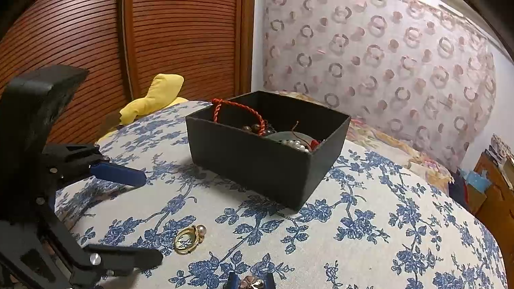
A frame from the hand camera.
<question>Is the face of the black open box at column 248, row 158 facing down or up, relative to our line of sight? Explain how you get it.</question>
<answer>Normal (right, down, forward): x=-0.57, y=0.39, z=-0.72
Result: Down.</answer>
